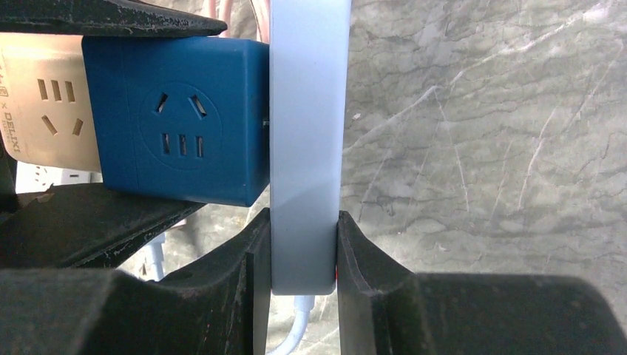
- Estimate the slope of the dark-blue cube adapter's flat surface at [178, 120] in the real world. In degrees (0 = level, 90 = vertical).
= 25°
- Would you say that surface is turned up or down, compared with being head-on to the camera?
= down
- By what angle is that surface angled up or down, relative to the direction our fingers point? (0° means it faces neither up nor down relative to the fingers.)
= 31° up
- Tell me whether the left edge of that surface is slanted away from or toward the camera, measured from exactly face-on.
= away from the camera
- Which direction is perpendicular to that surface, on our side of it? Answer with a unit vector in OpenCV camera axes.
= [-0.13, 0.32, -0.94]
